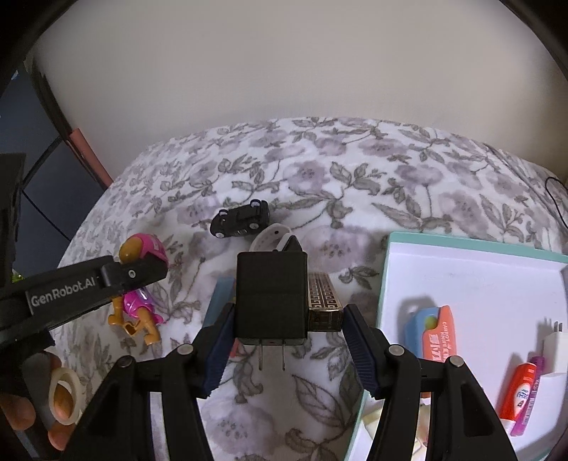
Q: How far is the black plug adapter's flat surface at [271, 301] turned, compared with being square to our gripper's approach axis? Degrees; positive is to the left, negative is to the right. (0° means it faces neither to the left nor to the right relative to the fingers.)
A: 1
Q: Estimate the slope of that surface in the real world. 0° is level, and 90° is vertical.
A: 16°.
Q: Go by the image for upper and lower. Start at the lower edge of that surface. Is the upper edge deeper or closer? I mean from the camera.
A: Deeper.
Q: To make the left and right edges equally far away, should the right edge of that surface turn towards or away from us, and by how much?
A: Turn it 5° away from us.
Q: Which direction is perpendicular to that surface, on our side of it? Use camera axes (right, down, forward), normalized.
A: x=-0.03, y=-0.49, z=-0.87
